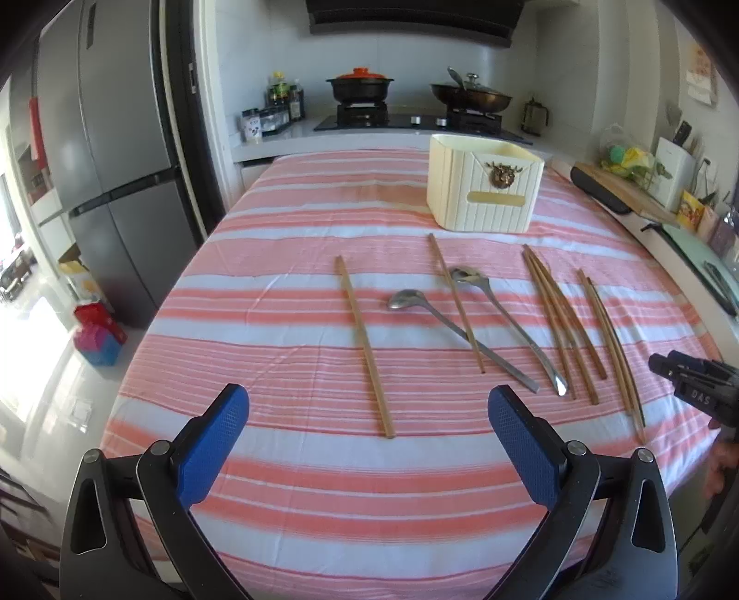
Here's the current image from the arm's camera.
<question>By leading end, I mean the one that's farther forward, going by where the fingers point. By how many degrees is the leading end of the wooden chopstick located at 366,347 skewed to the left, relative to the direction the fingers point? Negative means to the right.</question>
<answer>15</answer>
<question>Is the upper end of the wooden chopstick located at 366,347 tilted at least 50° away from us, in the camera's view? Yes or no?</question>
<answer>no</answer>
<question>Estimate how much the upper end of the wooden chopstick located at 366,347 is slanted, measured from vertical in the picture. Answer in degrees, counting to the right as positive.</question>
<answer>-16</answer>
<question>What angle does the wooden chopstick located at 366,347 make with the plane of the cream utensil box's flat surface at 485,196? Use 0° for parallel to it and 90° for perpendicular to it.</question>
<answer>77°</answer>
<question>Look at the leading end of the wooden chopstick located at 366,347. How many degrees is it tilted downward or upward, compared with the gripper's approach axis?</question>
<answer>up by 29°</answer>
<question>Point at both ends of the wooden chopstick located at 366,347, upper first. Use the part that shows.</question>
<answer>339,255 and 393,437</answer>
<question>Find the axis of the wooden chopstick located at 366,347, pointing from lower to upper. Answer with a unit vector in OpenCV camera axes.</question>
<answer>(-0.24, -0.67, 0.71)</answer>
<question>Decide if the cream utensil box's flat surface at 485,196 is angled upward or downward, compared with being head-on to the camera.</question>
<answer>down</answer>
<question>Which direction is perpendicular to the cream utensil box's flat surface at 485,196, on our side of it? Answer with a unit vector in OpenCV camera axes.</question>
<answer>(0.02, 0.69, -0.73)</answer>
